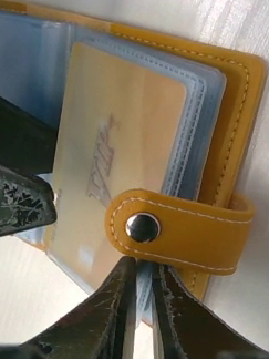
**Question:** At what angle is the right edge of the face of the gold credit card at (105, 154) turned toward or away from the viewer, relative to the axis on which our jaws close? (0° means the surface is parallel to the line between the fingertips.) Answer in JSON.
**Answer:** {"direction": "toward", "degrees": 42}

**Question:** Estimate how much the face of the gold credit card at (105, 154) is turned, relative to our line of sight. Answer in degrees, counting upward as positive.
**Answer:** -8

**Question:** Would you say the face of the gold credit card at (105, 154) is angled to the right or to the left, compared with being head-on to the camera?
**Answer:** left

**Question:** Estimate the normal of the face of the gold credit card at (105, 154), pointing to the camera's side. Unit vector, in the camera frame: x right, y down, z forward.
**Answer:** [-0.69, 0.13, -0.71]

